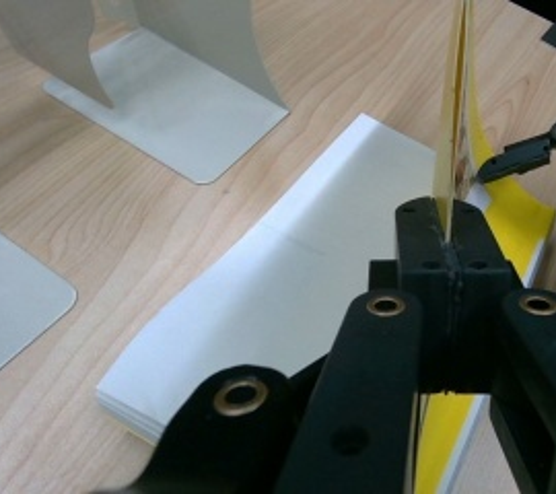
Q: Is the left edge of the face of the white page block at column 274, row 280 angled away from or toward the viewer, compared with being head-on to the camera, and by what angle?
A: away from the viewer by 4°
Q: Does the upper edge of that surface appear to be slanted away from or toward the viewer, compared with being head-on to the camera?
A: away from the viewer
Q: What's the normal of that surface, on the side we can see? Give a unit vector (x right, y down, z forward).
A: (-0.05, -0.50, -0.87)
